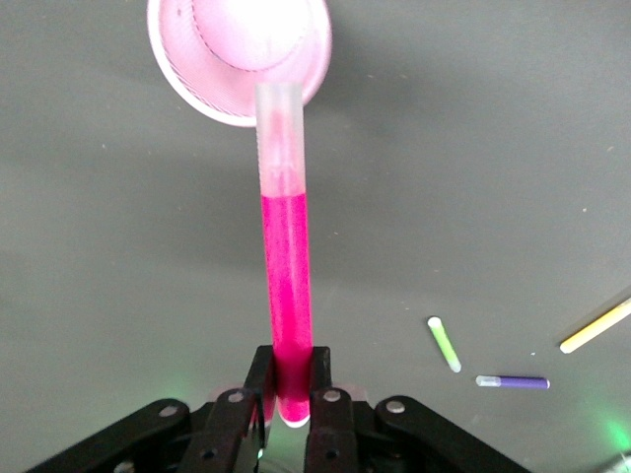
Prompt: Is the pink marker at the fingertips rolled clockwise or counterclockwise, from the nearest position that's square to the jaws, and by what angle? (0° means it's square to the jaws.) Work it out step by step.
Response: Ends: lower x=296, y=426; upper x=277, y=83
Axis, upper to lower (right, down, forward): (0.03, 0.95, 0.31)
Fingers: (0.01, -0.08, 1.00)
Result: 0°

